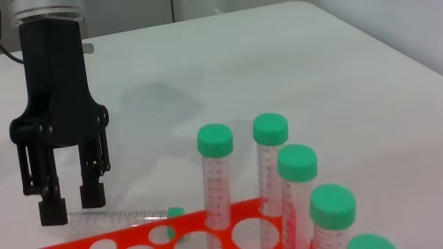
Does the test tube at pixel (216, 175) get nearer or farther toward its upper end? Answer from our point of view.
nearer
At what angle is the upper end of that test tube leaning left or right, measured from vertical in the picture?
3 deg left
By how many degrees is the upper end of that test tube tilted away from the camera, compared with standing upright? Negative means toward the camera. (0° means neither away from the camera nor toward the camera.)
-5
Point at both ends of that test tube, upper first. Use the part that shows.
(213, 124) and (219, 230)
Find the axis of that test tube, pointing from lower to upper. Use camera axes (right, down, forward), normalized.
[-0.03, -0.80, -0.60]
